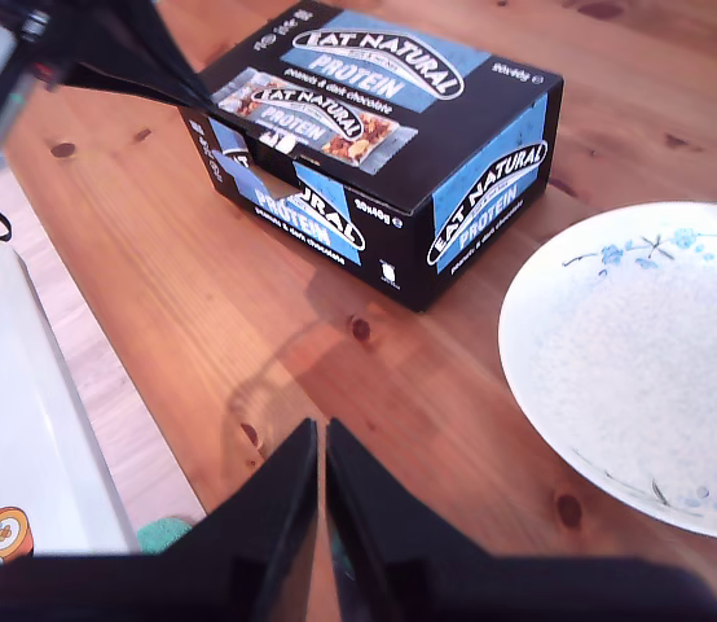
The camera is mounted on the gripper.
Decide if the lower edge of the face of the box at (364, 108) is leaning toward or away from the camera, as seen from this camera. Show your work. Normal (right, down, forward): x=-0.15, y=-0.59, z=-0.79
Result: Toward
